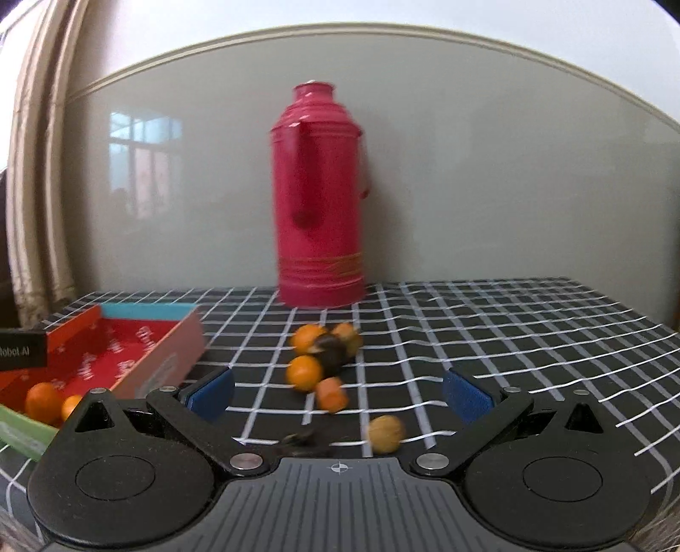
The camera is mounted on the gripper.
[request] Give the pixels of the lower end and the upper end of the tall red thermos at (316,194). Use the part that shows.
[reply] (321,308) and (313,81)
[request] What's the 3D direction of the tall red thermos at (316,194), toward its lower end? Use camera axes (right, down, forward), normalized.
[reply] (0.03, 0.96, 0.27)
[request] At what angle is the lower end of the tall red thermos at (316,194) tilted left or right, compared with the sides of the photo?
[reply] 2 degrees right.
